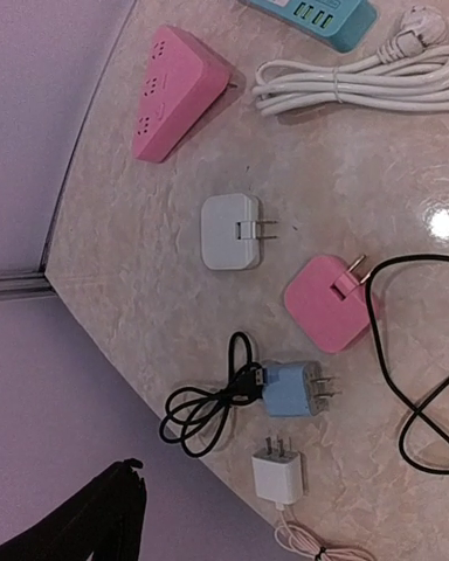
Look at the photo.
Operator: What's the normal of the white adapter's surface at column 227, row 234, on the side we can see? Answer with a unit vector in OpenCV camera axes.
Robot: [-0.61, 0.07, -0.79]
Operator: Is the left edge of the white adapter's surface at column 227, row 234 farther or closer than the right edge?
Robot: farther
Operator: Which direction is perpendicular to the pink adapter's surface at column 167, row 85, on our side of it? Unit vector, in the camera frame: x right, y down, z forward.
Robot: [-0.77, 0.03, -0.63]
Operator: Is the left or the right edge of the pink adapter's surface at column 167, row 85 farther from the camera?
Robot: left
